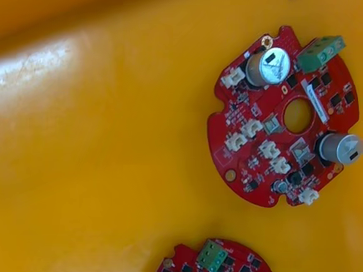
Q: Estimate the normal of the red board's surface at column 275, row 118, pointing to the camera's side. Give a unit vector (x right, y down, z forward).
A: (0.30, 0.06, -0.95)
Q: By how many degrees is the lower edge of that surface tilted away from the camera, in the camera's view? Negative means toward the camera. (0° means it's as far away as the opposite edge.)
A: 2
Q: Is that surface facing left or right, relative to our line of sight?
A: Right
